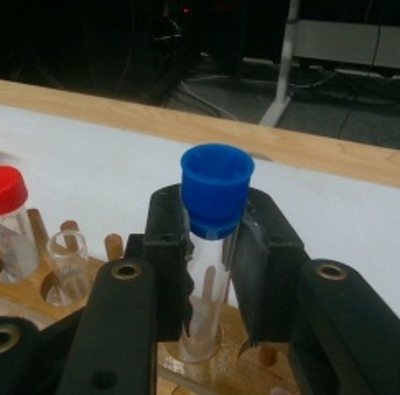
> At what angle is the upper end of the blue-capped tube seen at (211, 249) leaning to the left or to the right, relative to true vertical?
2 degrees to the right
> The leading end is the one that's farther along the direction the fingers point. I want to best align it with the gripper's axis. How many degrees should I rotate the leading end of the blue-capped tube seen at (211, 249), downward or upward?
turn it 69 degrees upward
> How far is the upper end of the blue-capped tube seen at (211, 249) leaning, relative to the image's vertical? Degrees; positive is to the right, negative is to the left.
4
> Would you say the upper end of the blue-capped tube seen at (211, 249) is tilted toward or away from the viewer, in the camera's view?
toward the viewer
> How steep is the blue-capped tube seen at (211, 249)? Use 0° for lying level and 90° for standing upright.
87 degrees
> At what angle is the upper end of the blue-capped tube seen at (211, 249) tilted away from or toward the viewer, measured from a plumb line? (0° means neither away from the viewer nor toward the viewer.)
2 degrees away from the viewer
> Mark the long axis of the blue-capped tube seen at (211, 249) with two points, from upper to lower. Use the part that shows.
(218, 144) and (202, 363)
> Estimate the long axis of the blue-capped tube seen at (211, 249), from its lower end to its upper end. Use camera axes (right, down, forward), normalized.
[0.03, -0.77, -0.63]
